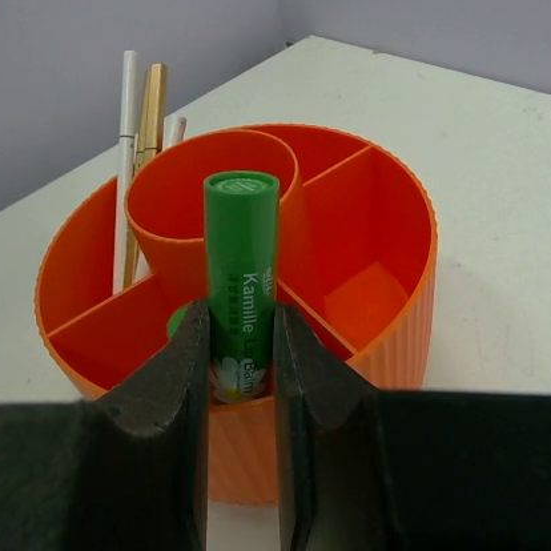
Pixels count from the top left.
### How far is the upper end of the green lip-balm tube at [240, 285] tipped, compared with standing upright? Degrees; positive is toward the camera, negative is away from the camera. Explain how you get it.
Ends: upper [243, 172]; lower [237, 402]
Axis, lower to upper (right, down, forward): x=0.05, y=-0.90, z=-0.43
Up: x=-0.16, y=-0.68, z=-0.72
Result: -18

